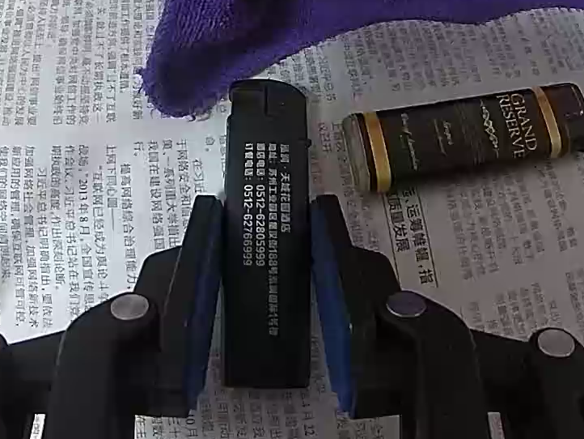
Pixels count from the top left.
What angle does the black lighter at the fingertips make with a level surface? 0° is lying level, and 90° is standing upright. 3°
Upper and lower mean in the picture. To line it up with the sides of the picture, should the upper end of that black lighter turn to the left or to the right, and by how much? 0°
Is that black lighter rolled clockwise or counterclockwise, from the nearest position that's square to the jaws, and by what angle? 1° CW
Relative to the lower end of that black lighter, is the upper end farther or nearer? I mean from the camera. Farther
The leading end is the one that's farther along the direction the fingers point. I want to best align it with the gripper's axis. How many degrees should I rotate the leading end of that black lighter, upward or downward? Turn it 47° down
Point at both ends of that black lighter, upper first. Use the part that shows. [268, 79] and [266, 388]
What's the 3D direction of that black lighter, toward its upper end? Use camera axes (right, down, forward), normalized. [-0.01, -0.98, 0.21]
